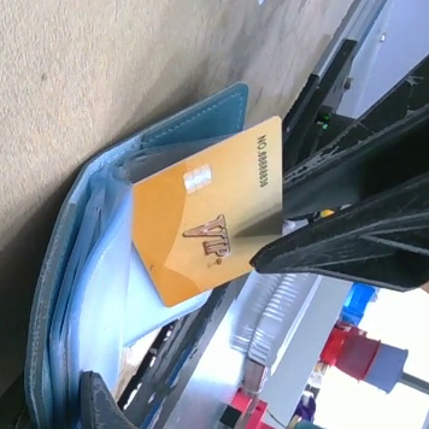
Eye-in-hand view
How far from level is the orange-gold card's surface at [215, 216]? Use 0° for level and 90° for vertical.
35 deg.
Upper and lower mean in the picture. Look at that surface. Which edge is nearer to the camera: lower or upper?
The upper edge.
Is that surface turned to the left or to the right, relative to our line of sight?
To the right.
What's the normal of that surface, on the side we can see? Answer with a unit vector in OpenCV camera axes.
[0.52, 0.54, -0.66]
